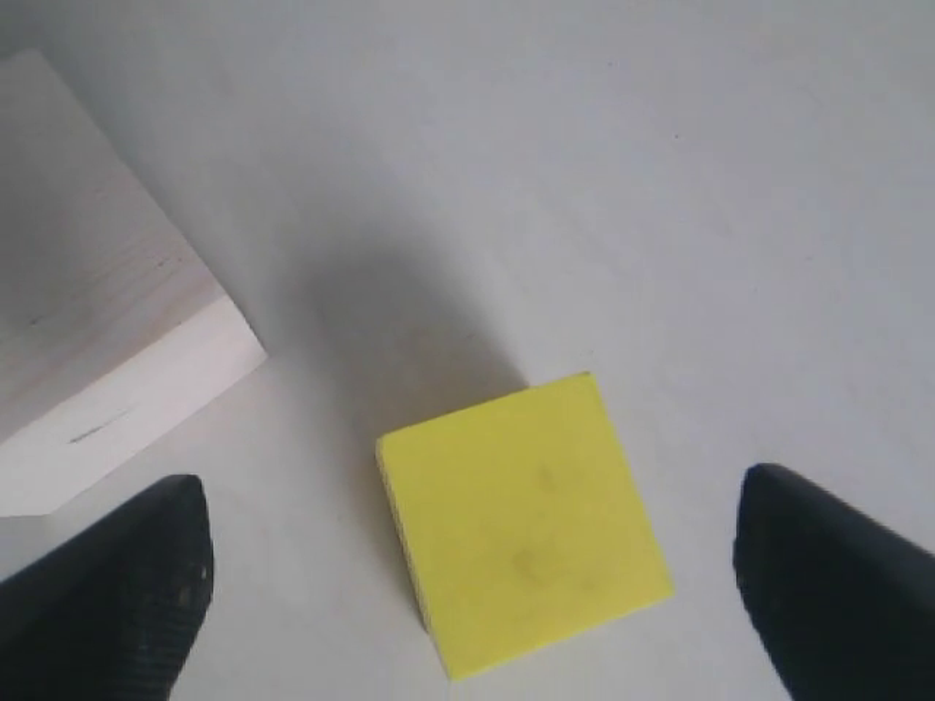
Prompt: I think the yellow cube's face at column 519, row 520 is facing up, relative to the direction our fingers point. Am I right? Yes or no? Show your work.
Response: Normal (right, down, forward): (0.13, -0.22, -0.97)
Fingers: (-0.02, -0.39, 0.92)
Result: Yes.

